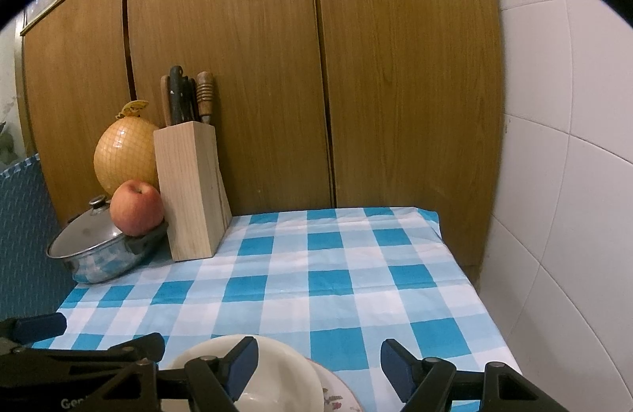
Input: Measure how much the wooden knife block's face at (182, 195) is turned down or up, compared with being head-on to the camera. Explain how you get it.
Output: Normal (right, down, forward): x=0.04, y=0.16, z=-0.99
Result: down by 8 degrees
